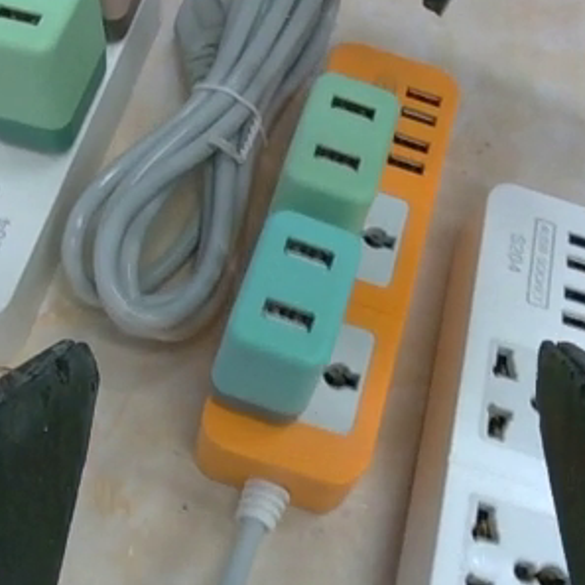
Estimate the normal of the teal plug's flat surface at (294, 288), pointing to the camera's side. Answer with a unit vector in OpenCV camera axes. x=0.20, y=-0.43, z=-0.88
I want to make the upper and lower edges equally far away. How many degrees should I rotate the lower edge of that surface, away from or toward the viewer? turn it 26 degrees away from the viewer
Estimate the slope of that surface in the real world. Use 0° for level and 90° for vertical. 3 degrees
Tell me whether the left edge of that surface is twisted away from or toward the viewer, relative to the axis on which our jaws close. toward the viewer
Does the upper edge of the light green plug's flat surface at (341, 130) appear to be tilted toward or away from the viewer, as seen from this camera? away from the viewer
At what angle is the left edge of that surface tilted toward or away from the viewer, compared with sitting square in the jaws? 11 degrees toward the viewer
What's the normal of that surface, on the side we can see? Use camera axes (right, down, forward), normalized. x=0.17, y=-0.42, z=-0.89
